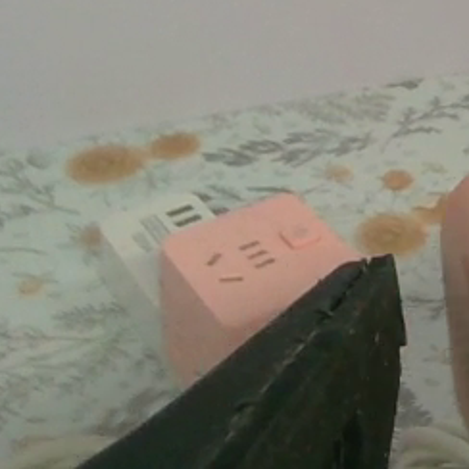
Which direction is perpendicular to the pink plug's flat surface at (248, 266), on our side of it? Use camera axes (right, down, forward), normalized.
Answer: [-0.03, -0.76, -0.65]
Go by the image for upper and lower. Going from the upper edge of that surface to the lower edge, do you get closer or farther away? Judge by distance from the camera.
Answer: Closer
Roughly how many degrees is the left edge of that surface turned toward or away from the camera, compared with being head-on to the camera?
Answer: 2 degrees away
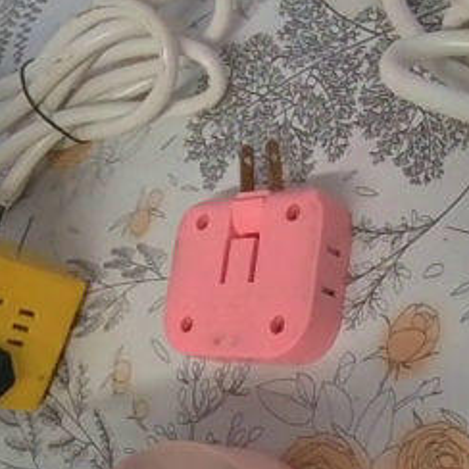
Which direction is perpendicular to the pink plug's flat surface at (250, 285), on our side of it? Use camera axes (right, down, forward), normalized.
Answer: [-0.66, -0.29, -0.69]
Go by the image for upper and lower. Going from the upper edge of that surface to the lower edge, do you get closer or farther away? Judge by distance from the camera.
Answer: Closer
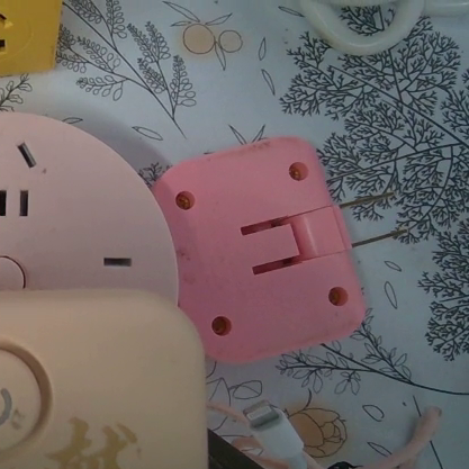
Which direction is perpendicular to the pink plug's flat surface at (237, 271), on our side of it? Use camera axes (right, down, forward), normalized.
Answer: [0.37, -0.16, -0.91]
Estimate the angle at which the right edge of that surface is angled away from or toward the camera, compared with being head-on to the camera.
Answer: 23 degrees away
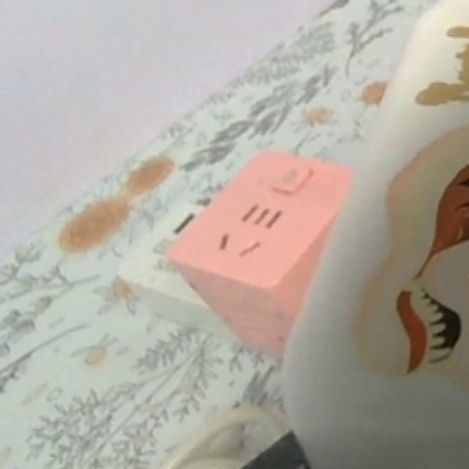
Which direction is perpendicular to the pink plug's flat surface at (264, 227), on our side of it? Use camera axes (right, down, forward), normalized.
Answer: [-0.49, -0.62, -0.62]
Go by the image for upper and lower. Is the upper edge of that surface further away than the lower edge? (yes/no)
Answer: Yes
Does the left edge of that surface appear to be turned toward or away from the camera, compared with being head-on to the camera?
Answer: Away
